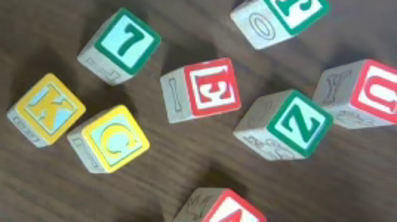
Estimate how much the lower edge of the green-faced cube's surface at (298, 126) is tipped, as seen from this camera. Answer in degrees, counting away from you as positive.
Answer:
-8
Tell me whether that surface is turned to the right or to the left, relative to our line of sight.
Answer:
to the right
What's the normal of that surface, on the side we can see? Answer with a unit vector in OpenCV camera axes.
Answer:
x=0.47, y=-0.14, z=-0.87
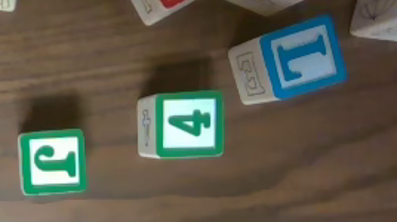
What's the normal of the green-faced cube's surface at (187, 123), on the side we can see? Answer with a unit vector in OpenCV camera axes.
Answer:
x=0.34, y=-0.04, z=-0.94
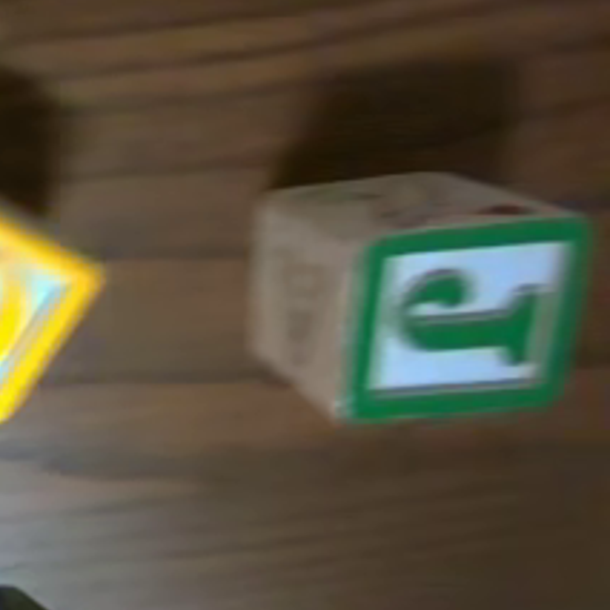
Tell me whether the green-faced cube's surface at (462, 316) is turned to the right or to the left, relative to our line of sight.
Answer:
to the right
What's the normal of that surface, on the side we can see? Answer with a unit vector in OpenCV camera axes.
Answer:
x=0.43, y=0.33, z=-0.84
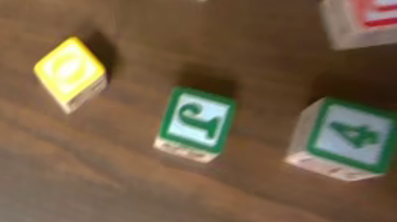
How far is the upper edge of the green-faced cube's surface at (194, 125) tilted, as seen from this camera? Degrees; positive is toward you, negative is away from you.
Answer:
-11
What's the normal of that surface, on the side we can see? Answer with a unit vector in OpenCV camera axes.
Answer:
x=0.12, y=-0.21, z=-0.97
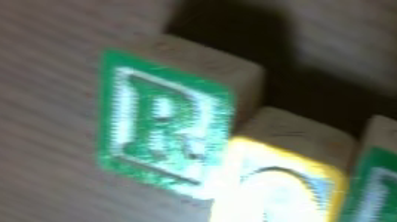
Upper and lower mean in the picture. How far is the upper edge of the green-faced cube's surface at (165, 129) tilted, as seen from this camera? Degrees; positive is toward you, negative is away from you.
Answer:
18
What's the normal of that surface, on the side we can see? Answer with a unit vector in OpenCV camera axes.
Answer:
x=-0.37, y=0.25, z=-0.90
